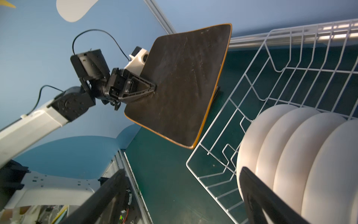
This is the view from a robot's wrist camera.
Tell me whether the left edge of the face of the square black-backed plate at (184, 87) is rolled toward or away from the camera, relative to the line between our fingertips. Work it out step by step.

Normal (right, down, forward): [-0.53, -0.27, -0.81]
Line between the fingertips: [1.00, 0.00, 0.00]
Result: Away.

